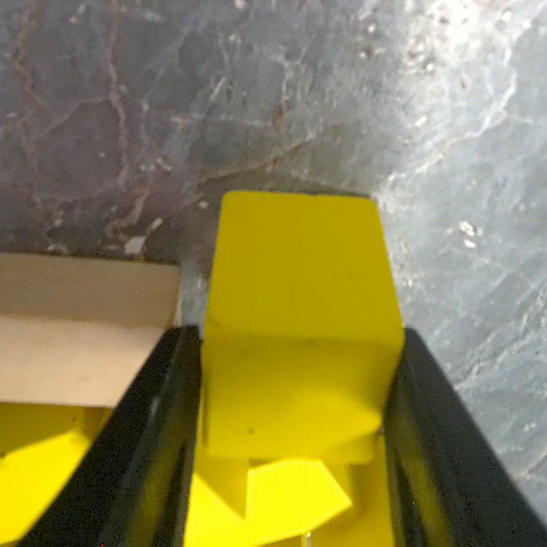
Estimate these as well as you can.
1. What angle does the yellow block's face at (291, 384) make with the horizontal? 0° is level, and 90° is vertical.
2 deg
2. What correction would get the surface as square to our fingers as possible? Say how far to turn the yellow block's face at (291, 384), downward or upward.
turn it 1 deg down
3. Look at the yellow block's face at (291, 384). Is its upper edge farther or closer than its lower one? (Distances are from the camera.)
closer
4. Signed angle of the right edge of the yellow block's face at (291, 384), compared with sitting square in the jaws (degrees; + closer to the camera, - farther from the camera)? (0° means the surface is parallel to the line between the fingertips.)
-1
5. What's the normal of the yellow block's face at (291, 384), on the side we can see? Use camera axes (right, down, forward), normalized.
[0.00, 0.72, -0.69]
